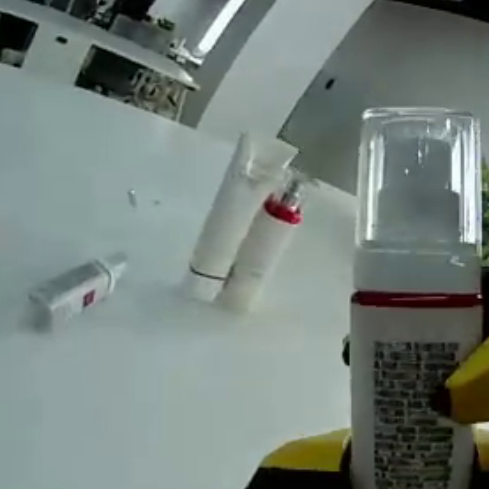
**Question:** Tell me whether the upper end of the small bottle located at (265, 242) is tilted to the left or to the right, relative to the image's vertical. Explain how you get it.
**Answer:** Ends: upper (302, 175); lower (231, 310)
Result: to the right

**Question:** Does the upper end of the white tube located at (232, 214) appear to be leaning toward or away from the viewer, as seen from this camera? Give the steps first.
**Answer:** Ends: upper (275, 136); lower (196, 296)
Axis, lower to upper (right, down, forward): [0.43, -0.83, -0.36]
Result: toward the viewer

